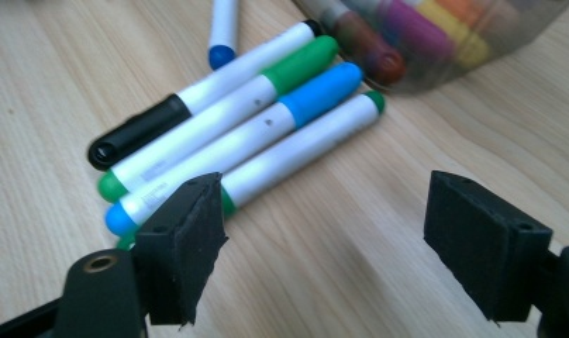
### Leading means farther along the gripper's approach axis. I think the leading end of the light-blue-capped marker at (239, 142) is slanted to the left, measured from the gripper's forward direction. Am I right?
No

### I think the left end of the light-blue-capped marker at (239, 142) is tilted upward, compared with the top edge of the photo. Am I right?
No

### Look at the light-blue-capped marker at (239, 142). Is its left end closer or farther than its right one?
Closer

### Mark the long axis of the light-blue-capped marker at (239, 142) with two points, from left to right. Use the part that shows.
(104, 223) and (360, 71)

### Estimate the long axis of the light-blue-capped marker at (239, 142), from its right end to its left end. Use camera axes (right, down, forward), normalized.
(-0.81, 0.53, -0.26)

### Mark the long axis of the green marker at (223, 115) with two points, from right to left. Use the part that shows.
(336, 43) and (100, 194)

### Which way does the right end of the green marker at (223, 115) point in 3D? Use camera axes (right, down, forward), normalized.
(0.77, -0.58, 0.27)

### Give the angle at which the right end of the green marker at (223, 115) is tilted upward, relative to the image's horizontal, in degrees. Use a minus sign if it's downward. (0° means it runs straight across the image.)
33

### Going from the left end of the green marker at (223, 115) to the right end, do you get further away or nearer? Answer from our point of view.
Further away

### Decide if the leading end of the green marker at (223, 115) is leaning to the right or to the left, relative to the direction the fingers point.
To the right

